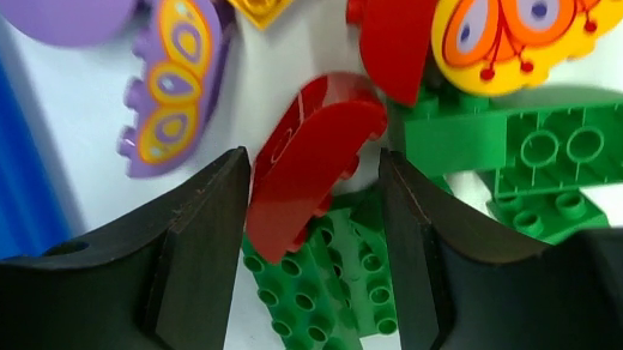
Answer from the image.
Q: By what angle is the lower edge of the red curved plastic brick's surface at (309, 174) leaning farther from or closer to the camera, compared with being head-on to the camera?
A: farther from the camera by 32°
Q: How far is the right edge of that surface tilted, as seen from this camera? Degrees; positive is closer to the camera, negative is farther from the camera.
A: 1
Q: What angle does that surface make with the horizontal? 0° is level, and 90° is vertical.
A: 5°
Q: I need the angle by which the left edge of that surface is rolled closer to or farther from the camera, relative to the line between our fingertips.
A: closer to the camera by 1°
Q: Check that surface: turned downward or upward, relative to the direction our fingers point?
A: upward
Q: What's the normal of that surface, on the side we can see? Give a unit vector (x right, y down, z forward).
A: (-0.02, 0.53, -0.85)
